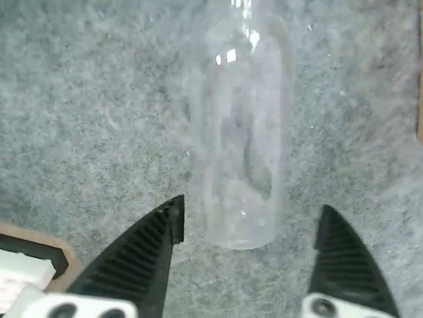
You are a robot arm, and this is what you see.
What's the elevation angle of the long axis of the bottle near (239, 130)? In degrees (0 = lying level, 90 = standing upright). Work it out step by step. Ends: upper (242, 0); lower (237, 249)
Axis, lower to upper (right, down, forward): [-0.02, -0.92, -0.38]
Up: [0.06, 0.37, -0.93]
Result: 1°.
